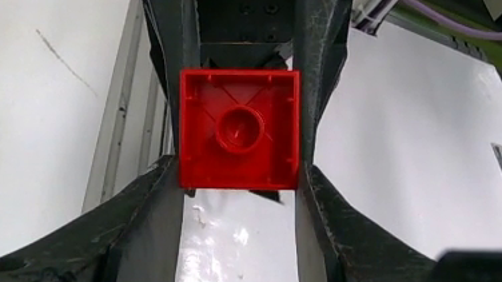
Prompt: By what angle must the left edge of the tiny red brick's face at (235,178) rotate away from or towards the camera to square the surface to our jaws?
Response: 0 degrees

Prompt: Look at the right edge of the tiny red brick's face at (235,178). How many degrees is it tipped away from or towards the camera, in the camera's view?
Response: towards by 3 degrees

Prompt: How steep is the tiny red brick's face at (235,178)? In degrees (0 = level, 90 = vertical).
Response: 46 degrees

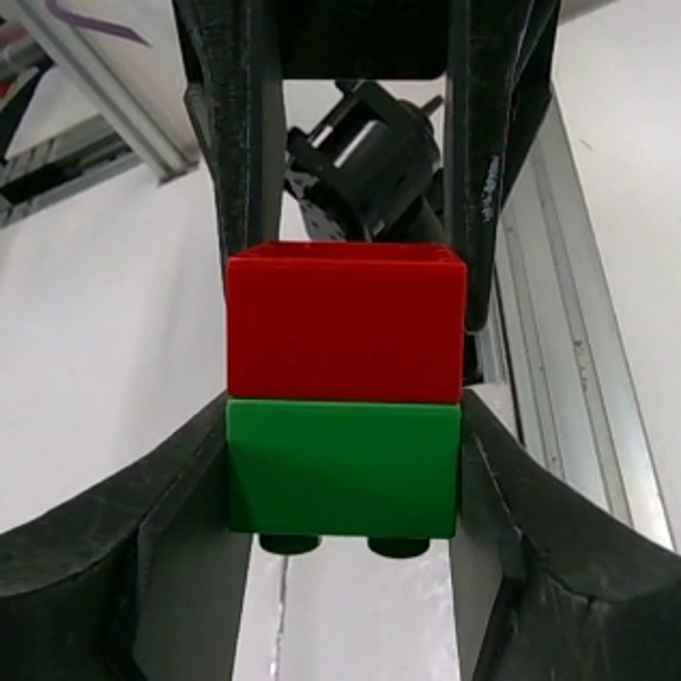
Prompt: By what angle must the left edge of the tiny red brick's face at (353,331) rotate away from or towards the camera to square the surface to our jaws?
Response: 0 degrees

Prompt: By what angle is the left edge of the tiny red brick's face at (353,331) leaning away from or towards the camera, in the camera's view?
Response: away by 3 degrees

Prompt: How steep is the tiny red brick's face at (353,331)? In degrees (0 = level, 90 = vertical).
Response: 56 degrees

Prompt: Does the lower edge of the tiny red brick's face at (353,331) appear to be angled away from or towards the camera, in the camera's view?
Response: away

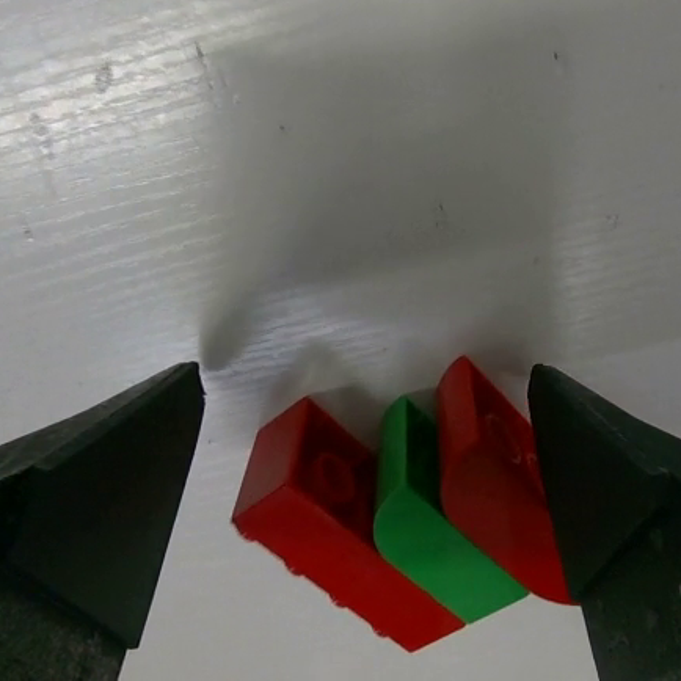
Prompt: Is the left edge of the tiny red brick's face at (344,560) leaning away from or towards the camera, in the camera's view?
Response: away

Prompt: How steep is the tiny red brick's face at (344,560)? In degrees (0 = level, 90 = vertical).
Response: 2 degrees

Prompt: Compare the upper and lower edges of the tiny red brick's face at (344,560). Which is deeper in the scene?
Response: lower

